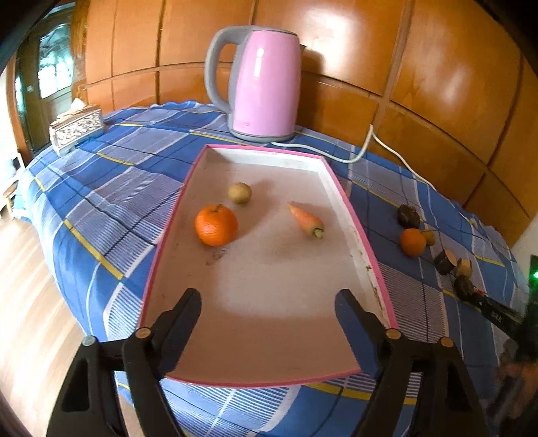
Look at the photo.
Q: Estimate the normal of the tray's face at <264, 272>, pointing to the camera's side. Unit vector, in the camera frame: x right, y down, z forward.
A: [0.14, -0.72, -0.68]
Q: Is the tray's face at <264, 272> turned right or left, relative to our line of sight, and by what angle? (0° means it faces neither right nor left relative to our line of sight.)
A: Right by 9 deg
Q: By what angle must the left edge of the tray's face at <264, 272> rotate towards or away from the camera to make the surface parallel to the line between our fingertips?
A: Turn it away from the camera by 7 deg
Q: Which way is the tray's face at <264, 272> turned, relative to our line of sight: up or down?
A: Up
